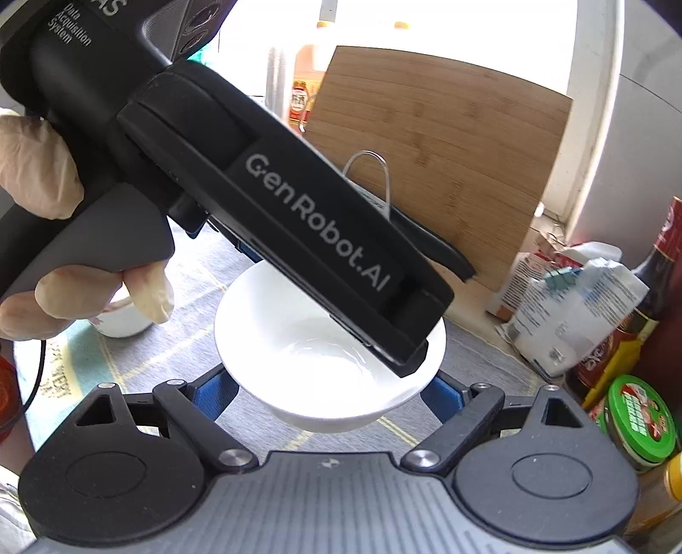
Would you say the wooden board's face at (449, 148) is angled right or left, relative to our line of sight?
Left
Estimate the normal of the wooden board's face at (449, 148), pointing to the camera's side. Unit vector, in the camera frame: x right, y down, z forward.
x=-0.57, y=0.11, z=-0.81
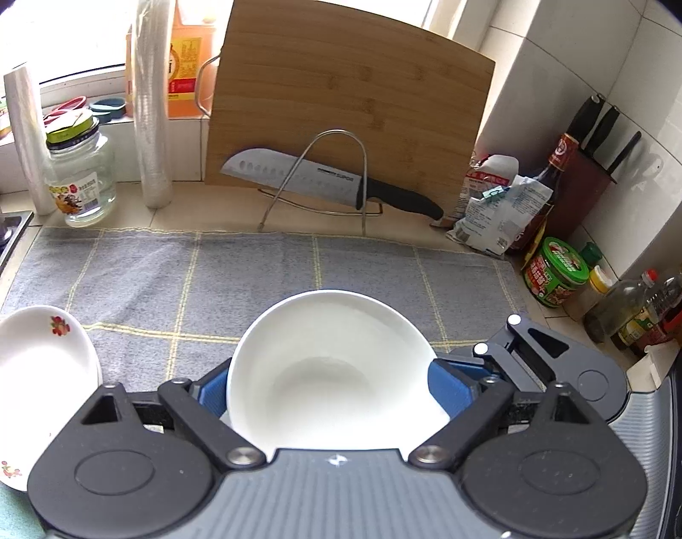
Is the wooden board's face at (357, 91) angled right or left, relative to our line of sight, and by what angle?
14° right
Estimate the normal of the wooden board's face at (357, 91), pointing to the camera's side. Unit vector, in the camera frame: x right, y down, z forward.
x=0.20, y=0.50, z=-0.84
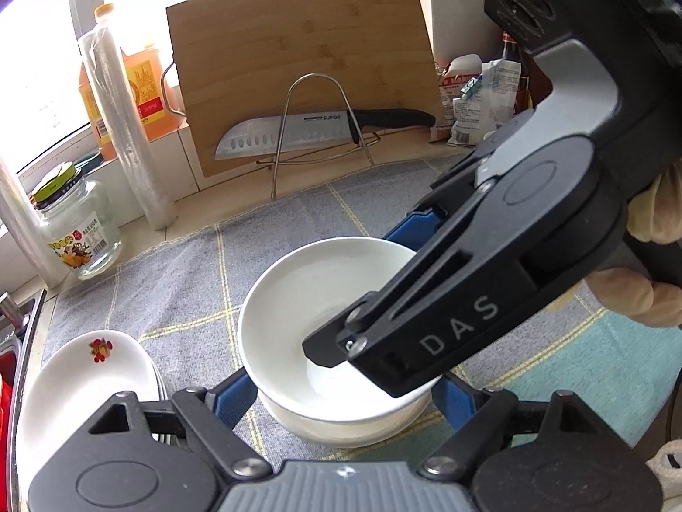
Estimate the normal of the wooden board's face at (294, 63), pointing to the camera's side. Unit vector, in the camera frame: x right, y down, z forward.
x=0.31, y=0.32, z=-0.89
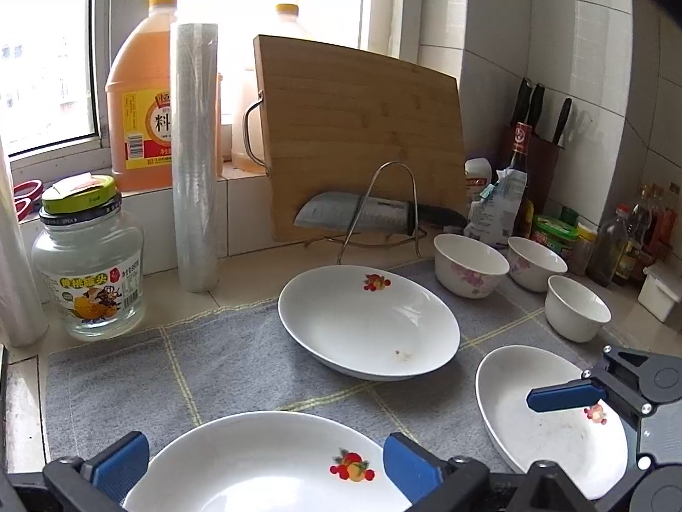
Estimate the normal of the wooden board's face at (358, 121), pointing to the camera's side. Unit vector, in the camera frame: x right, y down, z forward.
x=0.59, y=0.12, z=-0.79
